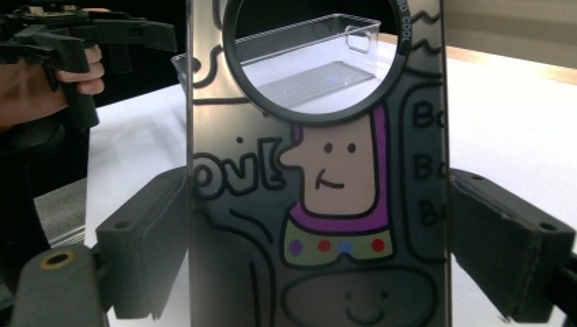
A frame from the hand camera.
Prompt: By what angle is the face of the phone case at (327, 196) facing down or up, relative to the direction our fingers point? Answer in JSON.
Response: {"direction": "up", "degrees": 19}

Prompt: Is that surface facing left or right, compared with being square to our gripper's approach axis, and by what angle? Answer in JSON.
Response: {"direction": "left", "degrees": 2}

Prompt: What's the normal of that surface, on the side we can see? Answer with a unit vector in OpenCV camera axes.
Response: (-0.03, -0.02, -1.00)

